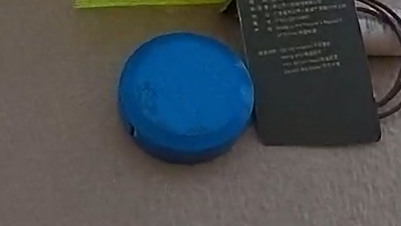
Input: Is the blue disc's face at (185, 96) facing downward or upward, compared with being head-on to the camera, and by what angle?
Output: 27° up
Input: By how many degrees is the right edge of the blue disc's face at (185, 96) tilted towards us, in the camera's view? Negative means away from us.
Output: -7
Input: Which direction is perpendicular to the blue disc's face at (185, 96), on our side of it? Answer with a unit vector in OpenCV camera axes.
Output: x=0.13, y=-0.42, z=-0.90
